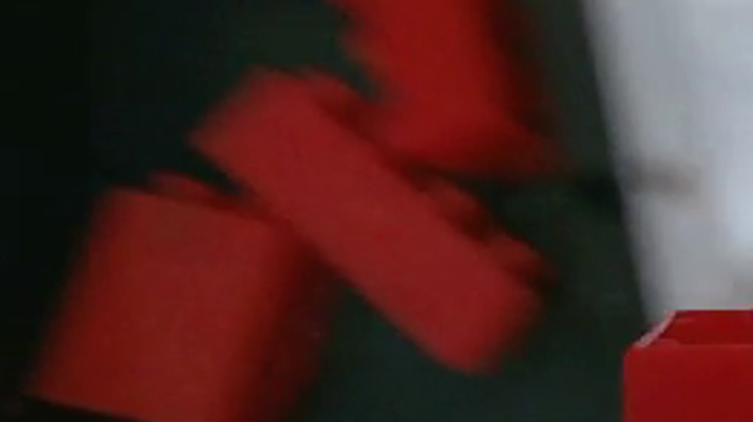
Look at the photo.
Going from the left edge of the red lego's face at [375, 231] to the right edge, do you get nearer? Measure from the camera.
yes
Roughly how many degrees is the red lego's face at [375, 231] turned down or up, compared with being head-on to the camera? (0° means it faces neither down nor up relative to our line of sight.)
up by 4°
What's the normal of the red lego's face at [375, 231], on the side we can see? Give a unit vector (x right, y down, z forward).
[-0.36, -0.08, -0.93]
